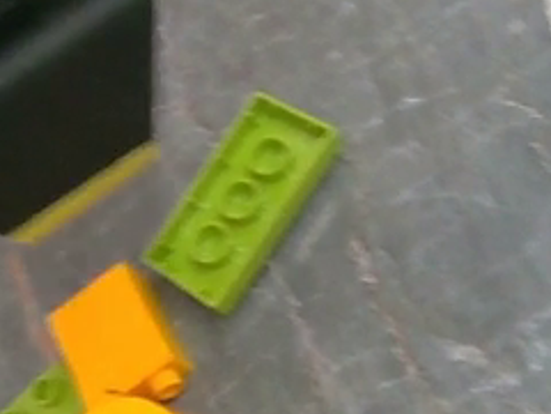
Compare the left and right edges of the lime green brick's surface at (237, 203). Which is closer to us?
Right.
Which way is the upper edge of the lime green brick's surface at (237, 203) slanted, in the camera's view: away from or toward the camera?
Away.
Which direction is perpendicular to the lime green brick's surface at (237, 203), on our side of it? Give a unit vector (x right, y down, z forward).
[-0.35, -0.37, -0.86]
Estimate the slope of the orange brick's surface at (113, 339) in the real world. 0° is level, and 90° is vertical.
0 degrees.
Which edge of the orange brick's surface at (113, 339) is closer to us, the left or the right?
Right.
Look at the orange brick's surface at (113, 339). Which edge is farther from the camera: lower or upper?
Upper.
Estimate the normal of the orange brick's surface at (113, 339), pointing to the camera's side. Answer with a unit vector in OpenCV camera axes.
[-0.36, -0.37, -0.86]
